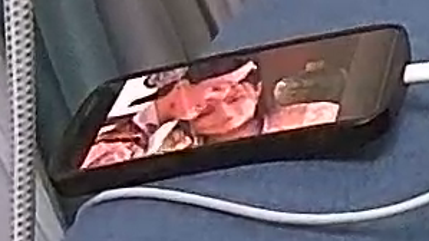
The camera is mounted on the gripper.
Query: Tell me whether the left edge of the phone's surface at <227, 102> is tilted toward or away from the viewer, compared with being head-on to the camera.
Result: away from the viewer
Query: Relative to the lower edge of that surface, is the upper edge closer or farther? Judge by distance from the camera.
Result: farther
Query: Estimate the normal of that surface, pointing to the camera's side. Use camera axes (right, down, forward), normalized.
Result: x=-0.34, y=-0.80, z=-0.49
